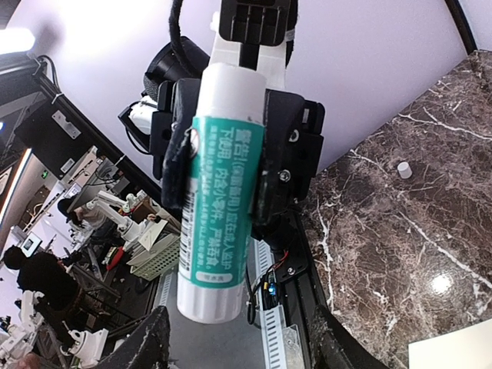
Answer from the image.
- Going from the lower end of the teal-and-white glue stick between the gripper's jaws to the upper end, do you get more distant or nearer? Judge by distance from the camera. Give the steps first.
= Ends: upper (235, 65); lower (206, 323)
Axis, lower to upper (right, down, forward): (0.13, -0.98, -0.12)
Result: nearer
